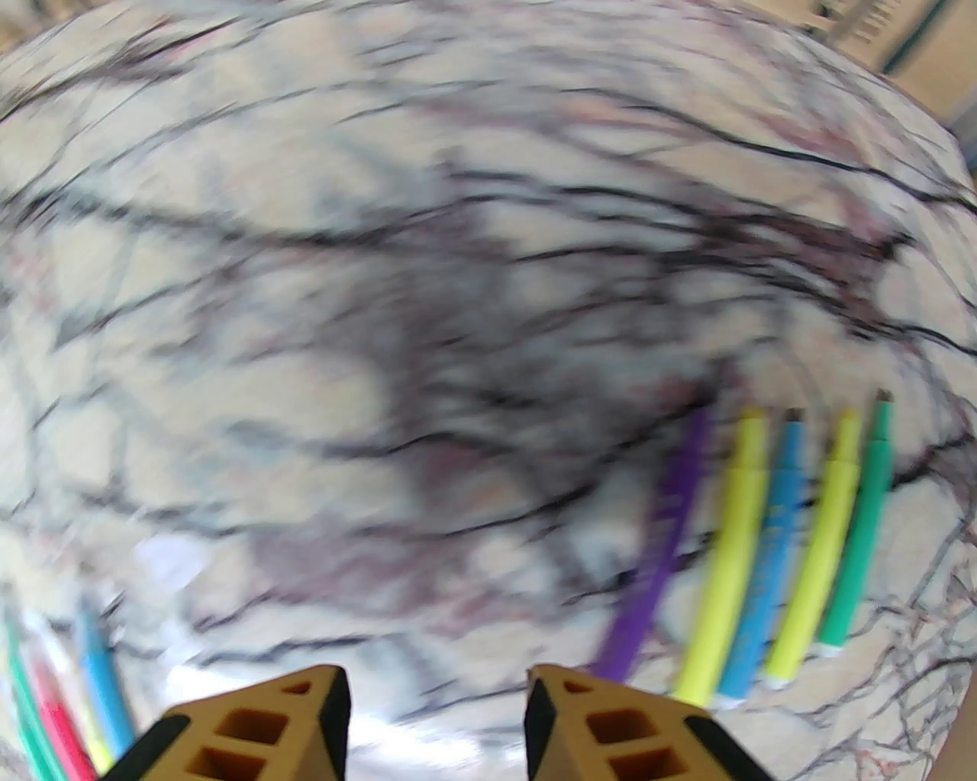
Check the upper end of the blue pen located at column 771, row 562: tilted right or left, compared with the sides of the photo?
right
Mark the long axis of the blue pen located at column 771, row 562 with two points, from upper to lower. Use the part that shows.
column 795, row 409 and column 725, row 709
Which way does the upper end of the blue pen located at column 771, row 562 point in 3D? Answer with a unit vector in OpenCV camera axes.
x=0.22, y=-0.96, z=0.19
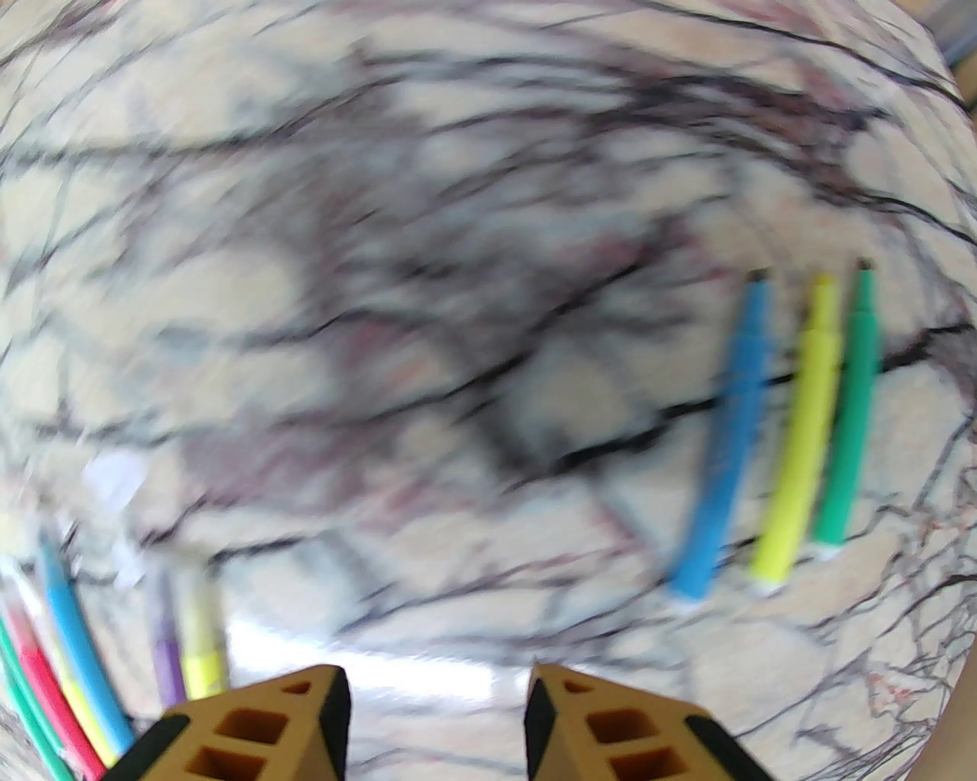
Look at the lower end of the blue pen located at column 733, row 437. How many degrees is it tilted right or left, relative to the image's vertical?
left by 13 degrees
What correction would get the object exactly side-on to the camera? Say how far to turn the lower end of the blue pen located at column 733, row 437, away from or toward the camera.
turn it away from the camera by 2 degrees
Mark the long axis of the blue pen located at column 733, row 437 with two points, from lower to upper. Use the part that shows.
column 683, row 599 and column 759, row 270
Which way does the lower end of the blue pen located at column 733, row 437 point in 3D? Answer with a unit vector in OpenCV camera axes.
x=-0.24, y=0.97, z=-0.01
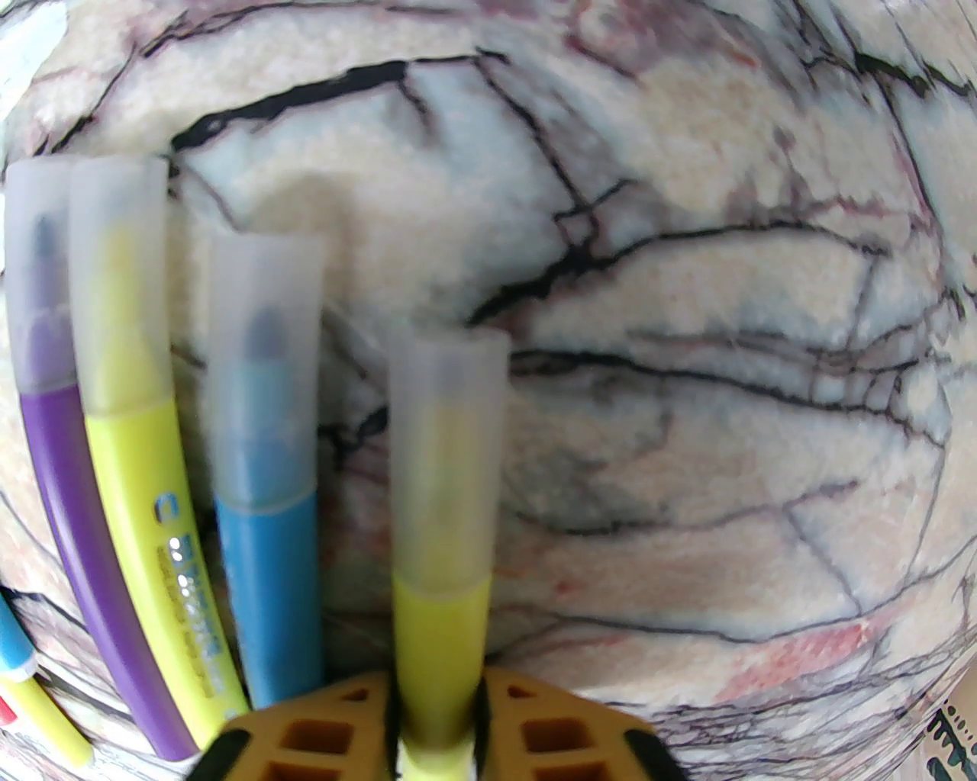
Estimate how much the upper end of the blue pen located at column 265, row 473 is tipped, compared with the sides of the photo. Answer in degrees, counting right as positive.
-2
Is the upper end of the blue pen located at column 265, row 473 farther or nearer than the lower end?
nearer
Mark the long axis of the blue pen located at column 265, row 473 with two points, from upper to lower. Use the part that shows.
column 270, row 234 and column 288, row 707
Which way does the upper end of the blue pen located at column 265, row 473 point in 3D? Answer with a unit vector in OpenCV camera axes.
x=0.09, y=-0.98, z=-0.18
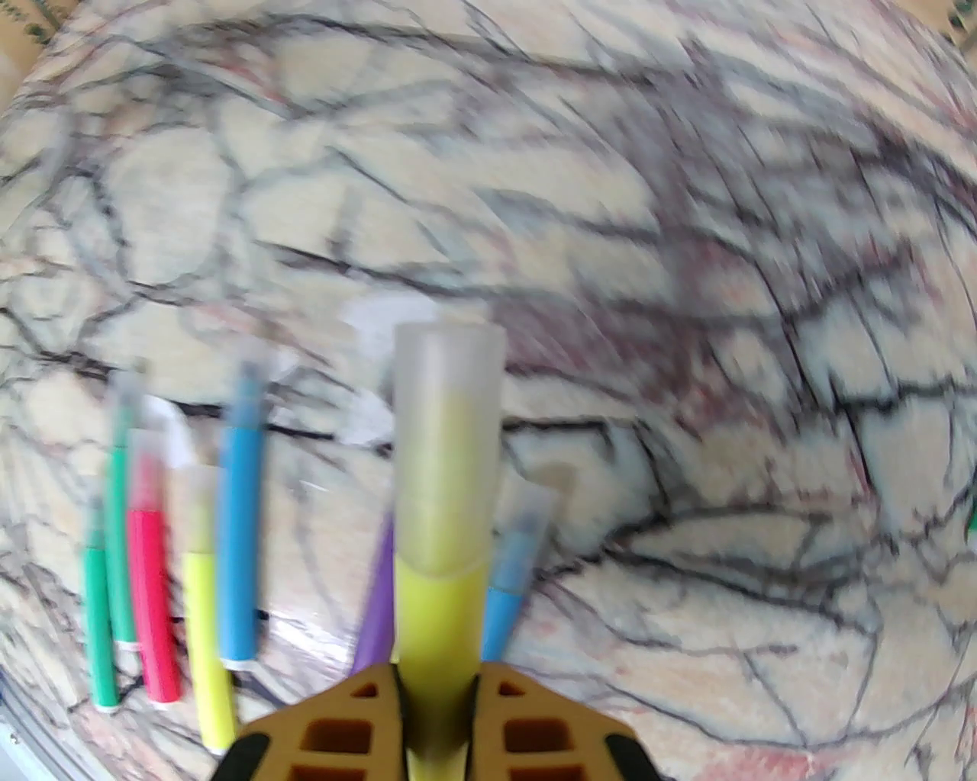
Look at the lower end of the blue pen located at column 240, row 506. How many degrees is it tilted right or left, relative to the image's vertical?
left by 3 degrees
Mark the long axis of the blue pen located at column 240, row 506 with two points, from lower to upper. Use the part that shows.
column 238, row 670 and column 257, row 339
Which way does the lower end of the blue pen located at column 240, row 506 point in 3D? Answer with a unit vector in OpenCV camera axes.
x=-0.04, y=0.98, z=-0.21
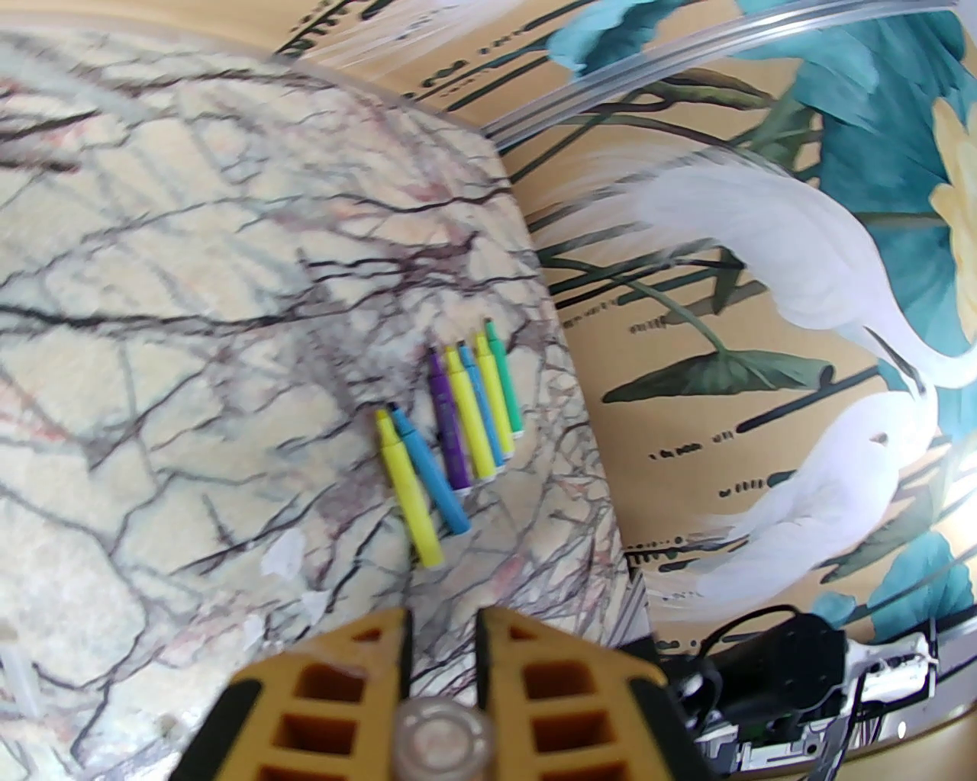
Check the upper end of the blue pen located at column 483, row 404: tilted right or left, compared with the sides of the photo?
left
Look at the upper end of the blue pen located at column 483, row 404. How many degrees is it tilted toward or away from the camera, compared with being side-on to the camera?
away by 2 degrees
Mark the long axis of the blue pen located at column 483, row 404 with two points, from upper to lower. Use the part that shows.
column 463, row 340 and column 502, row 467
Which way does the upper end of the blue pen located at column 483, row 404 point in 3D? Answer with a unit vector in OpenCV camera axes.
x=-0.30, y=-0.95, z=0.05
